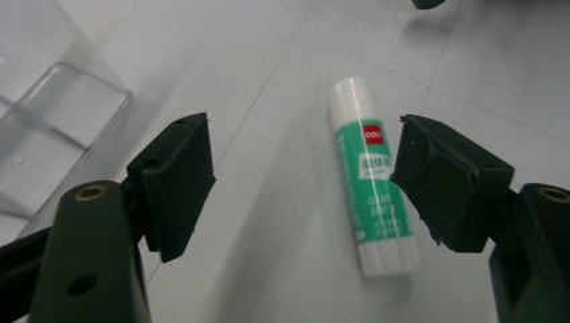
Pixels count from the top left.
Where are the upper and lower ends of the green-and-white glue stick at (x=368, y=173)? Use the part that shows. (x=343, y=80) and (x=394, y=273)
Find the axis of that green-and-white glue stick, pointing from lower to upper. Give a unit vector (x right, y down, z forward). [-0.17, -0.94, 0.31]
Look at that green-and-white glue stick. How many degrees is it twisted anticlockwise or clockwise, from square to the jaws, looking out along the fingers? anticlockwise by 12°
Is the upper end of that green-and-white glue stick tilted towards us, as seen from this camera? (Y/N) N
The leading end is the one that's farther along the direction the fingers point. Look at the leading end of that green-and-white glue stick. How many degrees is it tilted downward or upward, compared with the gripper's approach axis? upward by 54°
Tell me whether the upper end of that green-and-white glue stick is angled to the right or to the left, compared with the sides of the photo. to the left
